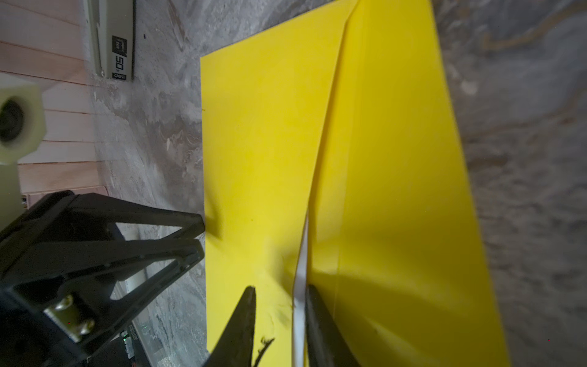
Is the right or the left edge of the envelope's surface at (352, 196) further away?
Left
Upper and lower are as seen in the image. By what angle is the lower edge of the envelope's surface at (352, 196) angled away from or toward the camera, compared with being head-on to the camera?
Away by 11°
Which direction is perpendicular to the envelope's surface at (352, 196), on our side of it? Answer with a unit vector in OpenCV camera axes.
[-0.61, 0.13, -0.78]
